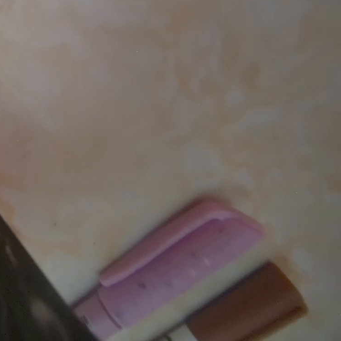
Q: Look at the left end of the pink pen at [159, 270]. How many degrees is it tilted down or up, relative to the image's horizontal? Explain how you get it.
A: Ends: left [83, 325]; right [242, 210]
Result: 36 degrees down.
